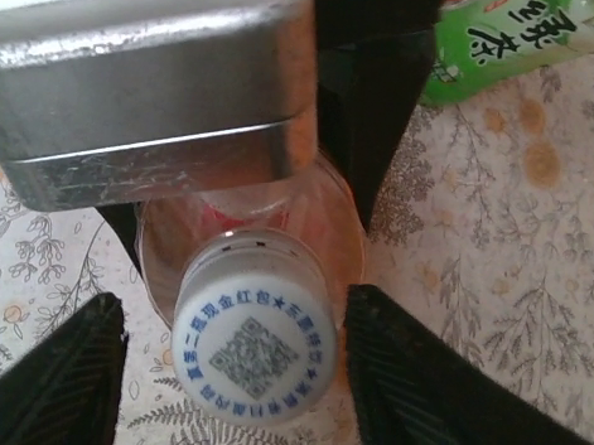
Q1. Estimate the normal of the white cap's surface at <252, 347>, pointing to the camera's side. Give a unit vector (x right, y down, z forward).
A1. (0.11, 0.29, -0.95)

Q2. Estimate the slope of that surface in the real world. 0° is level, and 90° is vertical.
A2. 25°

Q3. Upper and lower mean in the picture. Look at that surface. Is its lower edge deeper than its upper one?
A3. yep

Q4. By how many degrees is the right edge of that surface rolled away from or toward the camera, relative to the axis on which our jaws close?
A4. 1° toward the camera

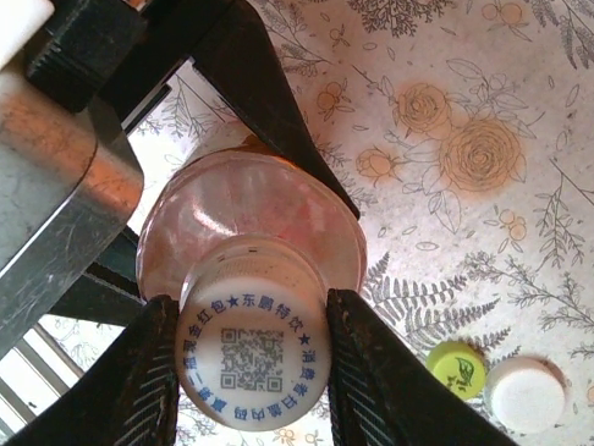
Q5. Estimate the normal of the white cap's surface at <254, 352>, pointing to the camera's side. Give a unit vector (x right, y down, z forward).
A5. (0.06, 0.17, -0.98)

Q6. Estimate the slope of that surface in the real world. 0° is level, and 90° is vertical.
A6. 3°

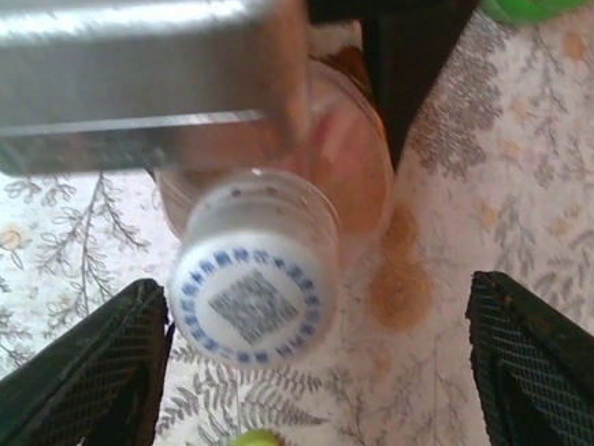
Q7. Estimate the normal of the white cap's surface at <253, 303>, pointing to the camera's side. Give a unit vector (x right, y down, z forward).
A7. (-0.01, 0.48, -0.88)

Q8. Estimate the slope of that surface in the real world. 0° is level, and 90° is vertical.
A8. 27°

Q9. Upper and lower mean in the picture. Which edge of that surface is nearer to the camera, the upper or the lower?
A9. the upper edge

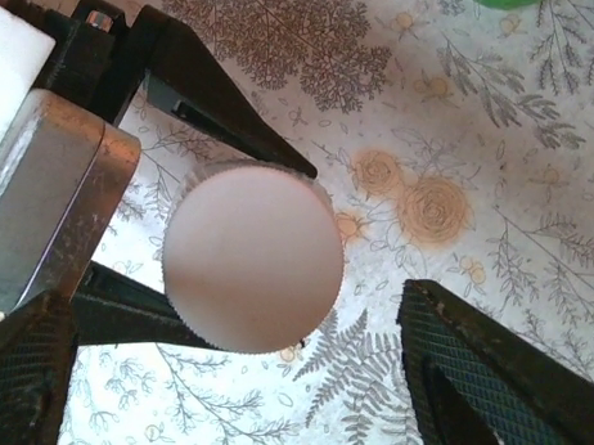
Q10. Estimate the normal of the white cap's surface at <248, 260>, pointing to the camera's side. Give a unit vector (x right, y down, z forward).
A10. (0.14, 0.00, -0.99)

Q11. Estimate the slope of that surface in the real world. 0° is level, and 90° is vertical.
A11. 4°

